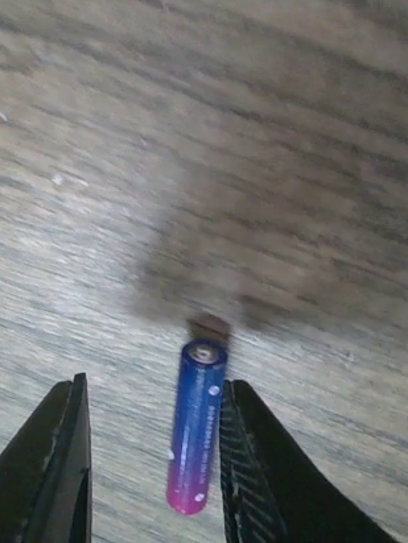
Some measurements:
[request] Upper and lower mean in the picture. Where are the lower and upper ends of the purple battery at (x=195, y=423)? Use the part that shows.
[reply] (x=182, y=514) and (x=207, y=340)
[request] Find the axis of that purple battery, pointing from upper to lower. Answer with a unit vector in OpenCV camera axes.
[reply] (-0.12, 0.92, 0.38)
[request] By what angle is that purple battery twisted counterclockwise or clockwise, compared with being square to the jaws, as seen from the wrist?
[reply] 6° CW
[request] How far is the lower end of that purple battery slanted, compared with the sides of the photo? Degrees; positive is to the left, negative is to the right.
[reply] 8
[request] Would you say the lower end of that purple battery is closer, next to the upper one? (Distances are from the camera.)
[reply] no
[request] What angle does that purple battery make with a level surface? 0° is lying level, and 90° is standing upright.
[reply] 4°
